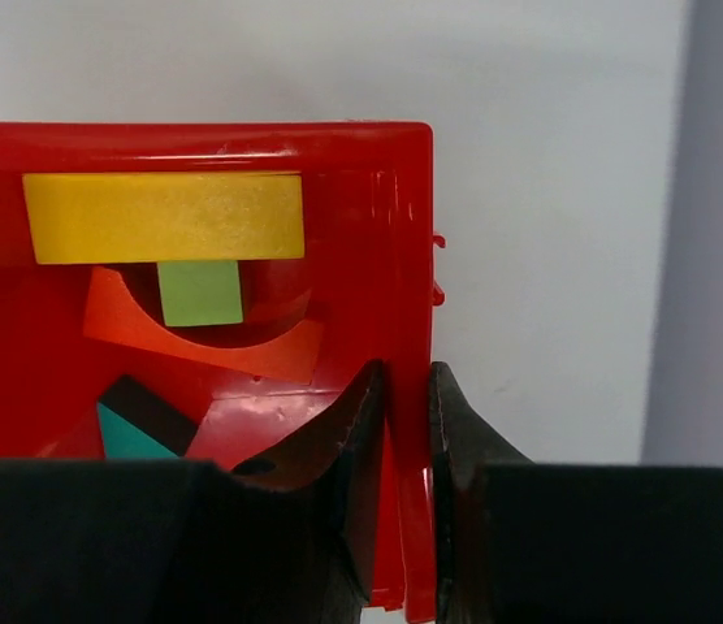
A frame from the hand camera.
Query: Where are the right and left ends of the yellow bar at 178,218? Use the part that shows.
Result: 302,219 and 27,217
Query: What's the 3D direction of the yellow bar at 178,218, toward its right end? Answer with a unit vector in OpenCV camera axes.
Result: (1.00, -0.01, 0.01)
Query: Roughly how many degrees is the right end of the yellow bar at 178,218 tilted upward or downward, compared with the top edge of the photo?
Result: 0 degrees
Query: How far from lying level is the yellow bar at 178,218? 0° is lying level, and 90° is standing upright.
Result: 21 degrees
